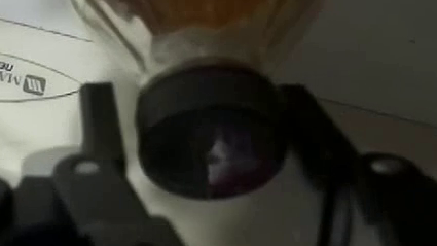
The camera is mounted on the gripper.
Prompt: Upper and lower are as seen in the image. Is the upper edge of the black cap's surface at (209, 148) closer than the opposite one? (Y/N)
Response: Y

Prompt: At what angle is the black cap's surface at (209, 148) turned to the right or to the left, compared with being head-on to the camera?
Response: to the right by 7°

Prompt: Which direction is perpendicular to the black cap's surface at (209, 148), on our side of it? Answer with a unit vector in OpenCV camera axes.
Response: x=0.11, y=0.60, z=-0.79

